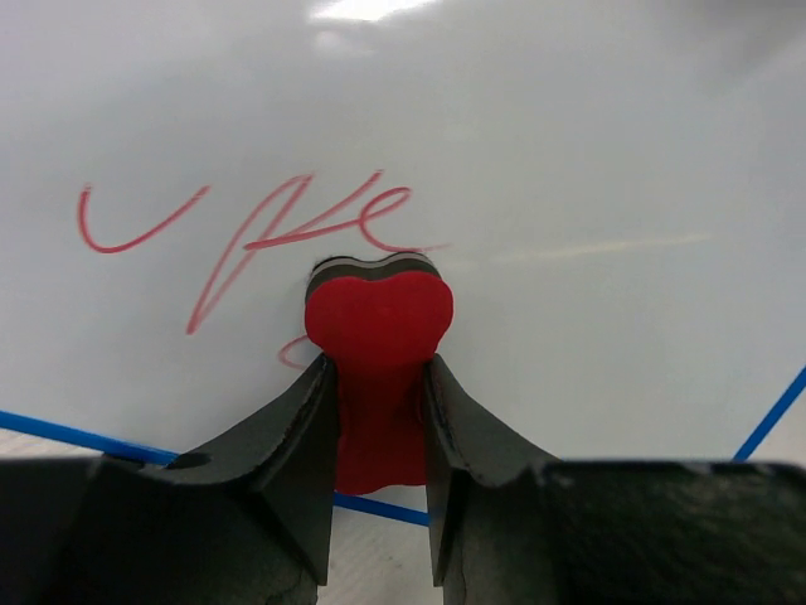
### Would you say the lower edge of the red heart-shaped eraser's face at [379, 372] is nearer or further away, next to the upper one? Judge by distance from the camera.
Further away

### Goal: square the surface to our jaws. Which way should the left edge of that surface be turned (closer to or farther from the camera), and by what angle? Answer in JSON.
{"turn": "farther", "degrees": 3}

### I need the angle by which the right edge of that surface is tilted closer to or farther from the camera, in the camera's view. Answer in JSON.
{"direction": "none", "degrees": 0}

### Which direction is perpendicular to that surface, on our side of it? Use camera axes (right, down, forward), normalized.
[0.04, 0.36, -0.93]

